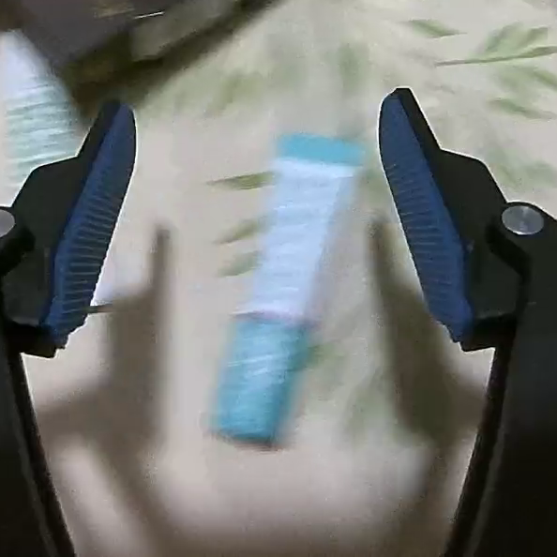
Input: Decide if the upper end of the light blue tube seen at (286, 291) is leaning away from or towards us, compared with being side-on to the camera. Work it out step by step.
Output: Ends: upper (328, 135); lower (237, 441)
Axis, lower to upper (right, down, forward): (0.26, -0.92, 0.31)
Result: Away.
